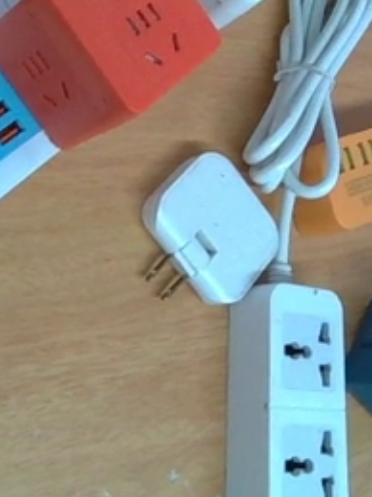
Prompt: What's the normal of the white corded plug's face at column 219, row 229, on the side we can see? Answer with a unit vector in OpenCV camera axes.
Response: [0.54, -0.12, -0.83]

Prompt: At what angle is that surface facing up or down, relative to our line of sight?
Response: 10° up

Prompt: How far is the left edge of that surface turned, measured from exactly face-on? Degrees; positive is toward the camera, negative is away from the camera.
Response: 36

